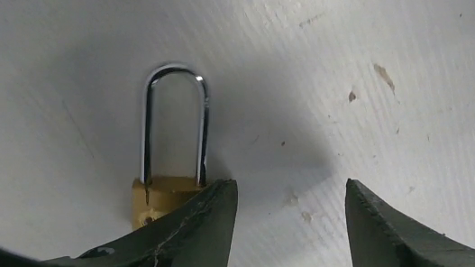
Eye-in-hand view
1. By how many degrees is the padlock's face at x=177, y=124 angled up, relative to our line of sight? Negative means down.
-19
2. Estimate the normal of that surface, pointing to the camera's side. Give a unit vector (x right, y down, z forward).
[0.11, 0.34, -0.93]
